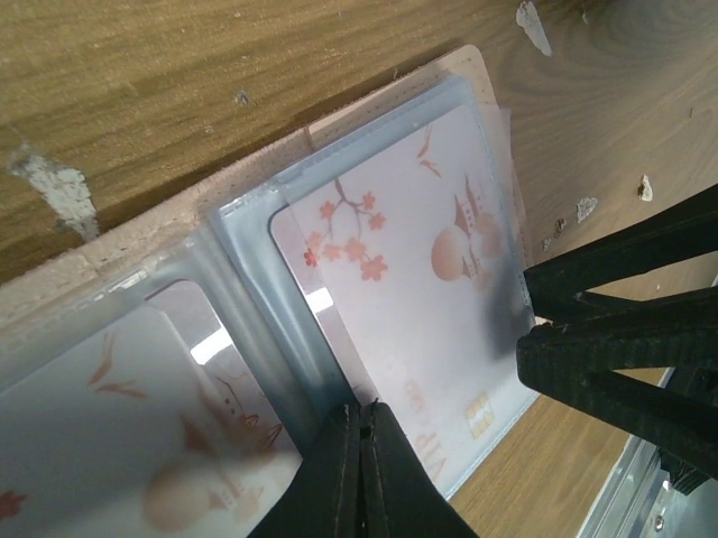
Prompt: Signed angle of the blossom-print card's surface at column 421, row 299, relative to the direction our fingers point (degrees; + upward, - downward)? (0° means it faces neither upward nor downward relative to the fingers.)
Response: 16

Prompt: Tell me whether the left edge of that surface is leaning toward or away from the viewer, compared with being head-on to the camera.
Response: Toward the viewer

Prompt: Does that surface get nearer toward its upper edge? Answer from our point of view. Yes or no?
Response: Yes

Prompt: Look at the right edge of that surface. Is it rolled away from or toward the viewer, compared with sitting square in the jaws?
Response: Away from the viewer

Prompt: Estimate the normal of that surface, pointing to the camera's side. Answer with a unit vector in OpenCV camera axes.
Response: (0.60, 0.12, -0.79)

